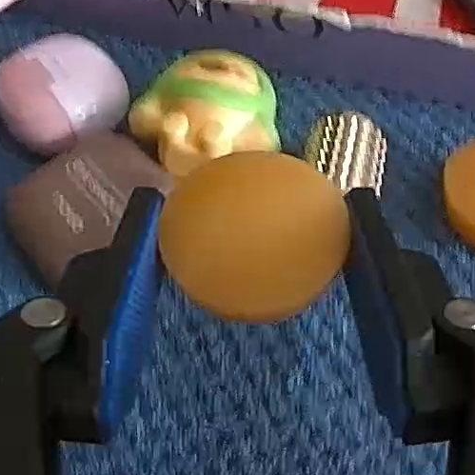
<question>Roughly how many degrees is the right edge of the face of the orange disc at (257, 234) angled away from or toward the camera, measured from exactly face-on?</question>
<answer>4° toward</answer>
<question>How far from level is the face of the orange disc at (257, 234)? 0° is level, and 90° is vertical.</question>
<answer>12°</answer>
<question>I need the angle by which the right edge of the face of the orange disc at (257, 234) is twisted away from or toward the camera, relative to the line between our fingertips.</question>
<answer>4° toward</answer>
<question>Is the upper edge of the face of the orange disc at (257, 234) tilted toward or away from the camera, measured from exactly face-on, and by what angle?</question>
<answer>21° away</answer>
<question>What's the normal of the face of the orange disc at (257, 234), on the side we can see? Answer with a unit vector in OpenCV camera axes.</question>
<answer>x=-0.09, y=-0.35, z=-0.93</answer>
